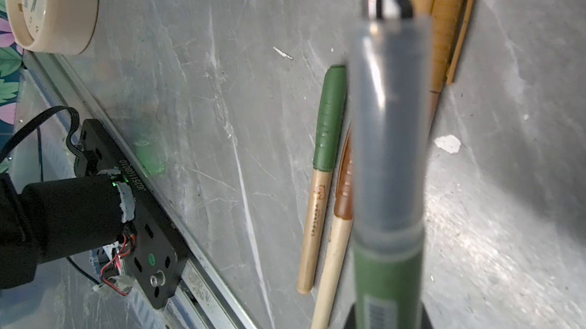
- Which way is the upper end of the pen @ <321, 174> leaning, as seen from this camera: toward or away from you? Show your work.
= Ends: upper <338, 64>; lower <303, 293>
Axis, lower to upper (right, down, forward): (0.12, -0.94, -0.33)
Result: Toward me.
